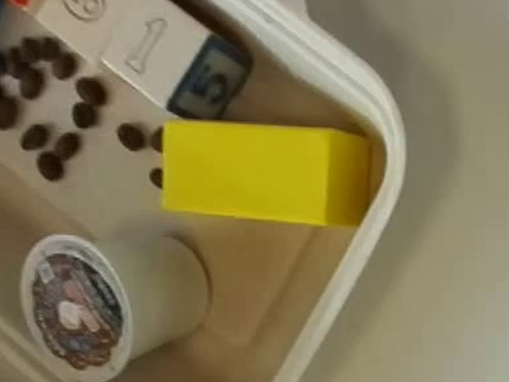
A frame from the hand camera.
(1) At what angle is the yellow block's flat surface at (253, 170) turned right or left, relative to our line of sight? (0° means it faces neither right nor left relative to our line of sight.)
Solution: Left by 31 deg.
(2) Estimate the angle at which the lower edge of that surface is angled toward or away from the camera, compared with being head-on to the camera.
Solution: Toward by 3 deg.
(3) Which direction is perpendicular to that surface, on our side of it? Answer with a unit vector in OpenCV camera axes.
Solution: (-0.51, -0.02, -0.86)
